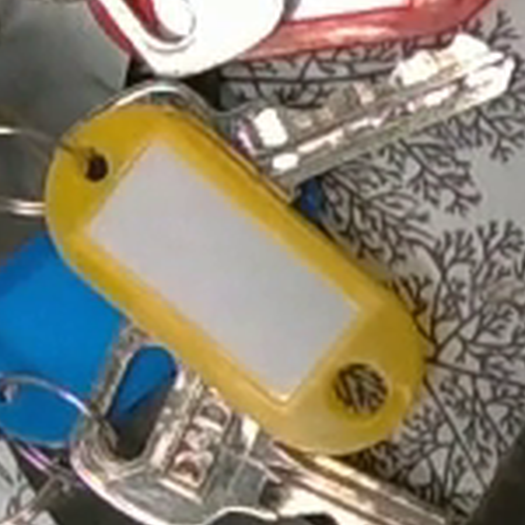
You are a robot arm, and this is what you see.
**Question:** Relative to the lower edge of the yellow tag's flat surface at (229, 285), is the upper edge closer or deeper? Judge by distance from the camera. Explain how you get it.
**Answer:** Normal (right, down, forward): (-0.30, 0.18, -0.94)
Result: Closer.

